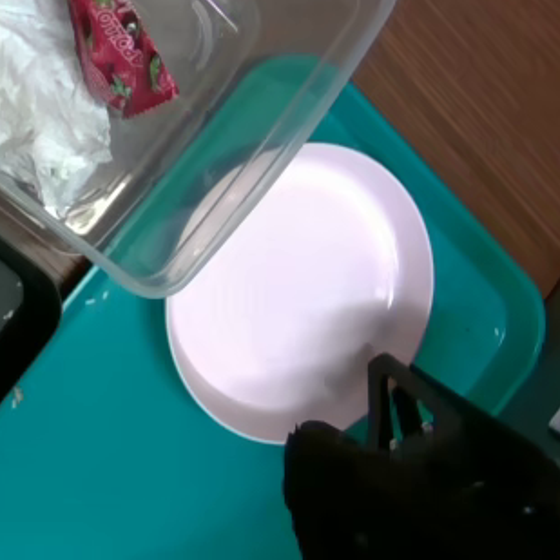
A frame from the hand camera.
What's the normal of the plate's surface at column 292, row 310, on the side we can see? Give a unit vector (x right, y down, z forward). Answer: [0.58, 0.18, -0.80]
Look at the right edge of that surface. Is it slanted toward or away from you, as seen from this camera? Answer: Away from me
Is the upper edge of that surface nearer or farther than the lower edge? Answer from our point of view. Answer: Nearer
